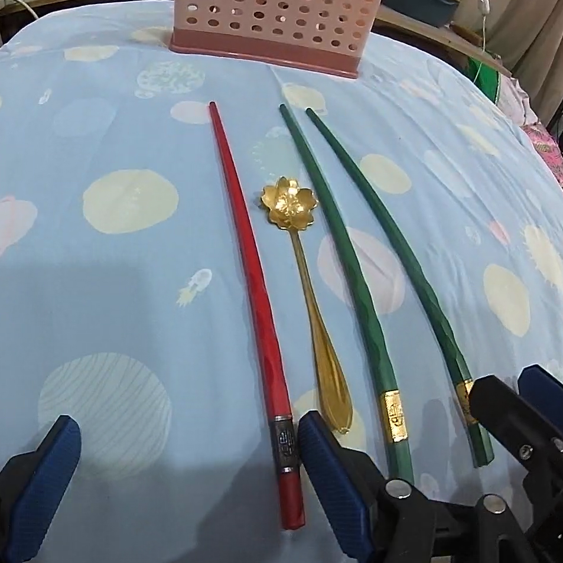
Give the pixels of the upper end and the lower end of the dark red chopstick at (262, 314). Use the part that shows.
(210, 102) and (294, 529)

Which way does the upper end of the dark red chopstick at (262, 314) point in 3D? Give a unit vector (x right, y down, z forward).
x=-0.21, y=-0.83, z=0.51

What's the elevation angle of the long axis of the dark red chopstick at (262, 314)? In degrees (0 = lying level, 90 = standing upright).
1 degree

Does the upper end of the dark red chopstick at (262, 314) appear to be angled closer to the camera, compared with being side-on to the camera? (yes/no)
No

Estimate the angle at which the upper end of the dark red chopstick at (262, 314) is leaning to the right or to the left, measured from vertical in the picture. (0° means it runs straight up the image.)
11 degrees left

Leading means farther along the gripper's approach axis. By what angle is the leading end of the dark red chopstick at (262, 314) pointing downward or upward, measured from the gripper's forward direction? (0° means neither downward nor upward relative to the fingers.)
47 degrees up

